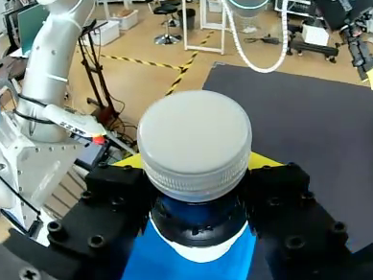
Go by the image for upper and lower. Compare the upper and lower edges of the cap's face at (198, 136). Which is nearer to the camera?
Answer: Lower
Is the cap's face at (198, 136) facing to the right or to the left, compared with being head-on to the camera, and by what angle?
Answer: 0°
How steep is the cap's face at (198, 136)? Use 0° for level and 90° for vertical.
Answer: 9°
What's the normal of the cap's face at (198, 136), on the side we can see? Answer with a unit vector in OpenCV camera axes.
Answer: [-0.05, -0.47, -0.88]
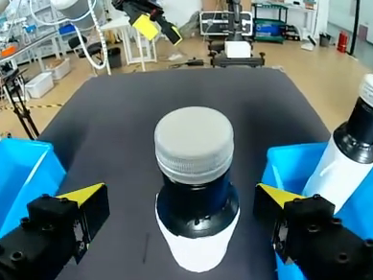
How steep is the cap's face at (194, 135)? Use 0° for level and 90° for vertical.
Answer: 5°
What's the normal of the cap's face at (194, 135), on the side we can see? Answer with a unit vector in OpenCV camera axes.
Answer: [-0.09, -0.68, -0.73]
